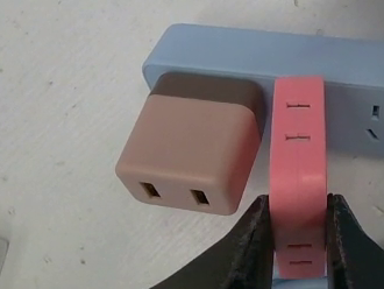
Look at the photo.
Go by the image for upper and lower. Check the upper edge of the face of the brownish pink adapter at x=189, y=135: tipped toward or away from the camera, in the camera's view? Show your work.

Normal (right, down, forward): (-0.22, -0.51, -0.83)
Result: Away

